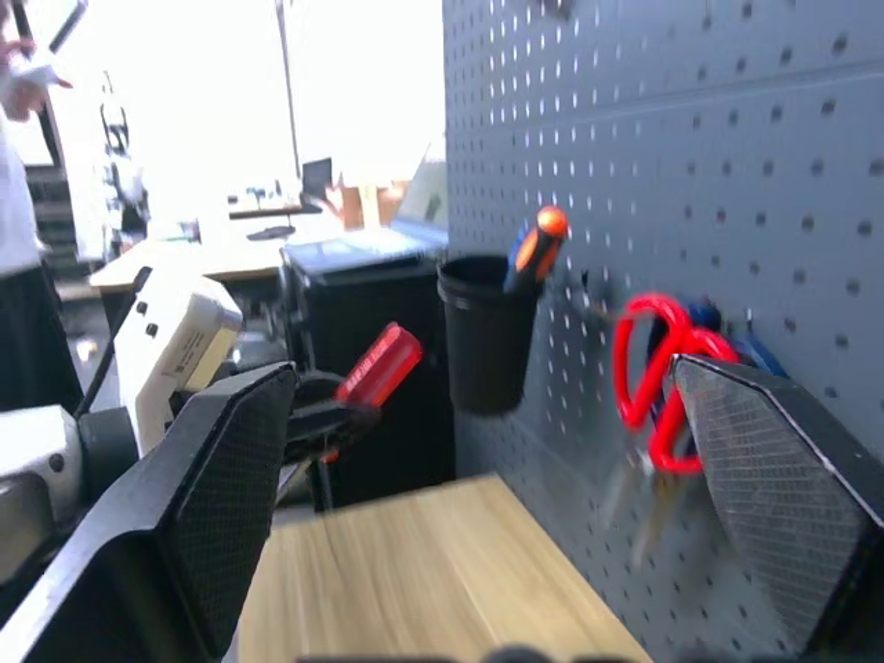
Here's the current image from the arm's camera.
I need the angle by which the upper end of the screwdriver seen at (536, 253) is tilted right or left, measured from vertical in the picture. 28 degrees right
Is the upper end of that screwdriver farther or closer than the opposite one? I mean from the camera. Closer
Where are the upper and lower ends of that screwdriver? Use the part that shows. (560, 209) and (513, 296)
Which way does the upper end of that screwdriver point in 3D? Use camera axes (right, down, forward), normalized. [0.32, -0.71, -0.62]
